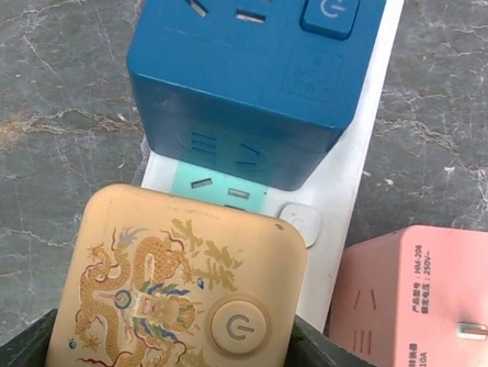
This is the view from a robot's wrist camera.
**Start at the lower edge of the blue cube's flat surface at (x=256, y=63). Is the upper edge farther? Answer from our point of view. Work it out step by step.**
Normal (right, down, forward): x=0.09, y=-0.24, z=-0.97
Result: Yes

